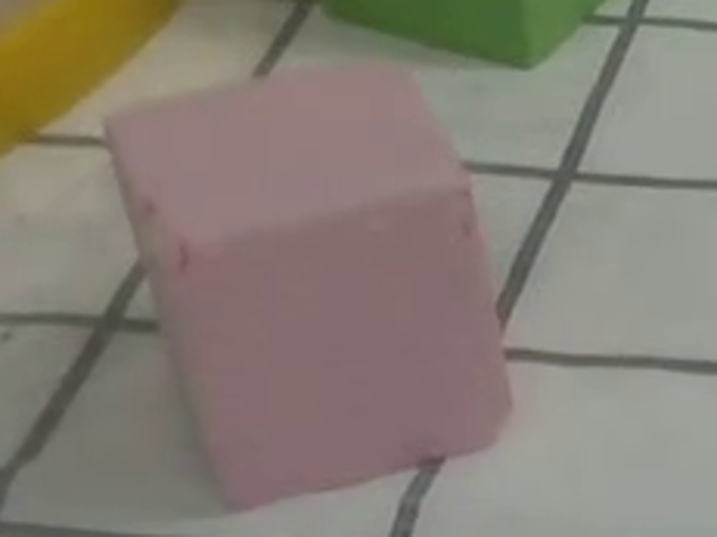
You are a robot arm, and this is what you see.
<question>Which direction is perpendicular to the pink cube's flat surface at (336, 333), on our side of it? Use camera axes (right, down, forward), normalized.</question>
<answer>[0.21, 0.51, -0.83]</answer>
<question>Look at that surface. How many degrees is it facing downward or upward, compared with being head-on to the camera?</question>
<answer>33° downward</answer>
